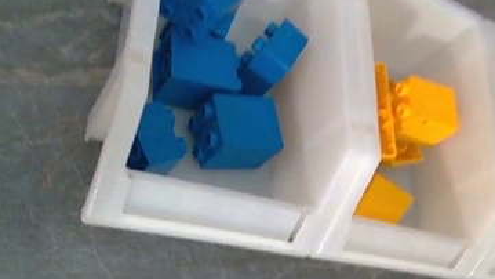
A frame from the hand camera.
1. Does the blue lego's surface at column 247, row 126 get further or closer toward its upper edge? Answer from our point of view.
Further
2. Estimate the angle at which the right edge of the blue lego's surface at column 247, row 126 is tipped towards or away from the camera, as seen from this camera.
29 deg away
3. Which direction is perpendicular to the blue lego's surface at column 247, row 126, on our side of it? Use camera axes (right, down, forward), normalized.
(0.45, -0.38, -0.81)
